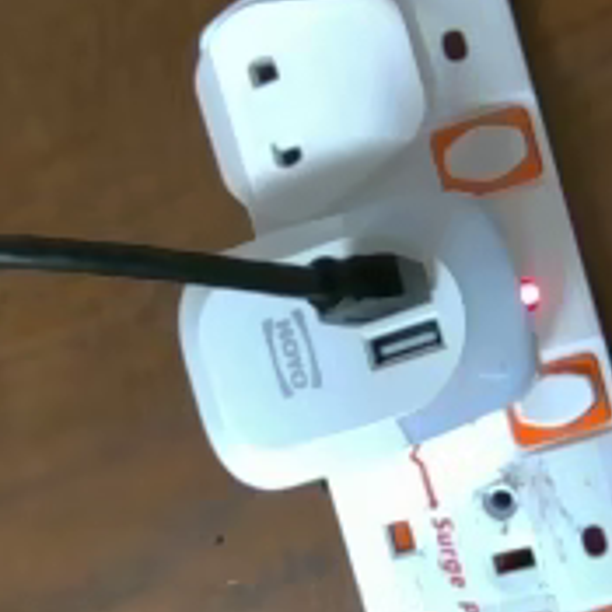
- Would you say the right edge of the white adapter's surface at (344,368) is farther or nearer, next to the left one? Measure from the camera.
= Nearer
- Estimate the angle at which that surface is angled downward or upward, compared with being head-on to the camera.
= Down by 3 degrees
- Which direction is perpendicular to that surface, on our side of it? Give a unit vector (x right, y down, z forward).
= x=-0.20, y=0.00, z=-0.98
